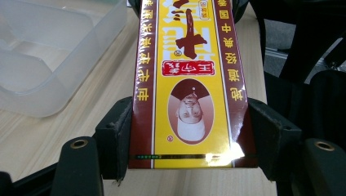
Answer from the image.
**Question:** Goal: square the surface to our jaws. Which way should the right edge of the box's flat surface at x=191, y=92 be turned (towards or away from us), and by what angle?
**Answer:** 0 degrees

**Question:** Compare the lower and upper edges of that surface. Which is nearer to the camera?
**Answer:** the lower edge

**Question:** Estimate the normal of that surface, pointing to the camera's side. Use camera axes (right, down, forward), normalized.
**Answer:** x=0.00, y=-0.34, z=-0.94

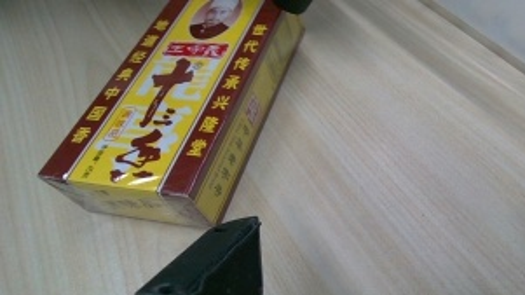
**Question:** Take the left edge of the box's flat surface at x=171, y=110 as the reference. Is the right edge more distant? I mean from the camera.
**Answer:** no

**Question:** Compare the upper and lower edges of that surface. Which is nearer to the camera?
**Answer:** the lower edge

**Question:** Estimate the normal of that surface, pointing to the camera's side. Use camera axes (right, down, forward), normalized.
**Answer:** x=-0.30, y=-0.61, z=-0.73

